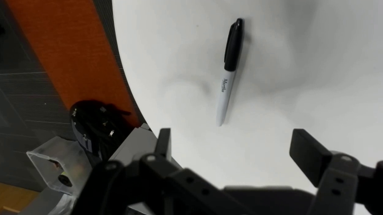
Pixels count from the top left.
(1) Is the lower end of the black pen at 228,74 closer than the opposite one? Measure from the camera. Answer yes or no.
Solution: No.
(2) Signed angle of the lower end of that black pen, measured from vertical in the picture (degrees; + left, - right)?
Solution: 11
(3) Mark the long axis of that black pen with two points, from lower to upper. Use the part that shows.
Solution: 218,126 and 239,18
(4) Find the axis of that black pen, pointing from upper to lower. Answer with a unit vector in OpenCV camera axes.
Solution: [-0.05, 0.76, 0.65]
